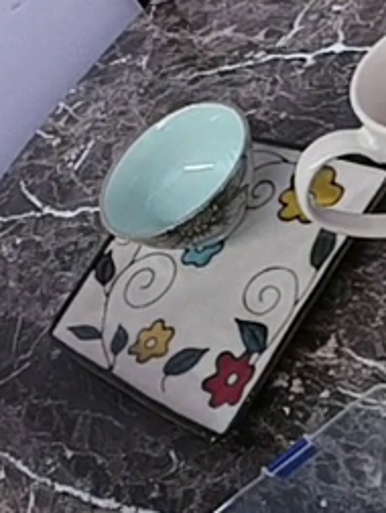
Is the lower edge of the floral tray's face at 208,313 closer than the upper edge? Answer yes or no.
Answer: yes
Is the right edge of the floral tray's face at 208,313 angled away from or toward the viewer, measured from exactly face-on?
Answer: toward
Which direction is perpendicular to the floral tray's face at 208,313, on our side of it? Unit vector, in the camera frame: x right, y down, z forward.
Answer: (-0.53, -0.58, -0.62)
